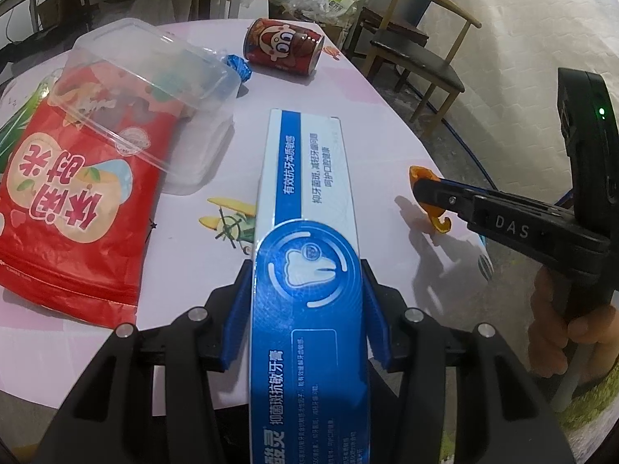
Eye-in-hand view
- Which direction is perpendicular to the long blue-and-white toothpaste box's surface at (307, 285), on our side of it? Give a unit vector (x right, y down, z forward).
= (0.19, -0.44, -0.87)
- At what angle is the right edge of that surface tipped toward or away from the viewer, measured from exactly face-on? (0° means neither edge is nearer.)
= away by 11 degrees
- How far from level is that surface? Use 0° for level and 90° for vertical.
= 3 degrees
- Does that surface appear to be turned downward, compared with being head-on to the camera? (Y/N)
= N
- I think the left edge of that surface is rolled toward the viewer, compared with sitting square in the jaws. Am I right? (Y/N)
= Y
